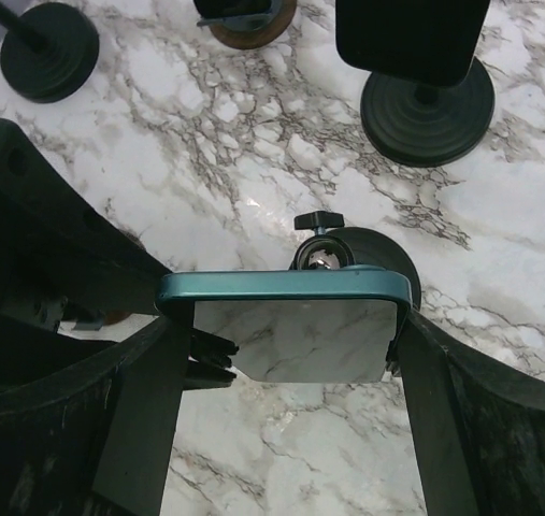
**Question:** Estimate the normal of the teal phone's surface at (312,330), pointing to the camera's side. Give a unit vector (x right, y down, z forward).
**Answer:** x=-0.06, y=0.90, z=-0.43

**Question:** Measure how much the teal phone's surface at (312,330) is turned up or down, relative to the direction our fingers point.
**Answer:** 14 deg down

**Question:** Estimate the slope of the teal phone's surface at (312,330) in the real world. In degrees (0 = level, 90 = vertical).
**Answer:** 74 deg

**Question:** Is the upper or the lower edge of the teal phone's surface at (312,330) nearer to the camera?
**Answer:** upper

